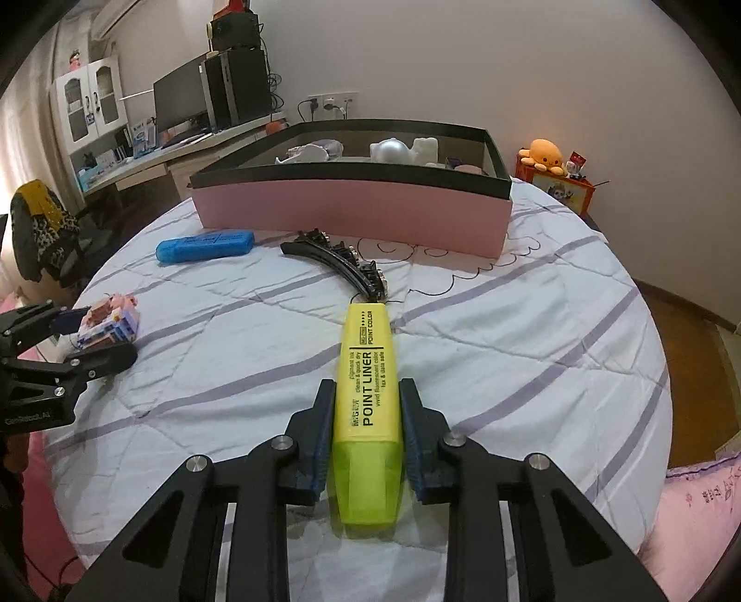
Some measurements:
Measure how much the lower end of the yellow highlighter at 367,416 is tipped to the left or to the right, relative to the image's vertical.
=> 1 deg to the left
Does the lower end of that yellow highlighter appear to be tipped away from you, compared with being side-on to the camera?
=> no
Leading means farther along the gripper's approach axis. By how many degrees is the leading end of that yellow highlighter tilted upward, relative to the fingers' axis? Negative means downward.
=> 31
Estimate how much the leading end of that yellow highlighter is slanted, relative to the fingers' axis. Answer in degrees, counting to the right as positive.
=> 1
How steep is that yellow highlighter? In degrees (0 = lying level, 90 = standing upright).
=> 1 deg
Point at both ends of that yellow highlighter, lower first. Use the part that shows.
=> 366,526 and 368,303
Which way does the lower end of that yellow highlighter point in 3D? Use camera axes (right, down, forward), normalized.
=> [0.00, 0.67, -0.74]
